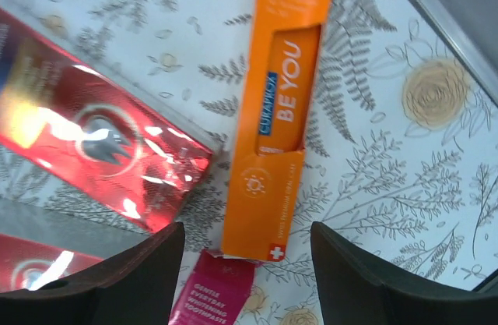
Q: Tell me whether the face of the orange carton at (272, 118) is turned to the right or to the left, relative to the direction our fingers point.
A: right
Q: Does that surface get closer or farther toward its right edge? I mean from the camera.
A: farther
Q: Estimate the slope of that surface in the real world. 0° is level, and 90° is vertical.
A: 8°
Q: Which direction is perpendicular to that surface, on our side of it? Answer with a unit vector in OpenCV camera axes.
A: (0.16, 0.10, -0.98)
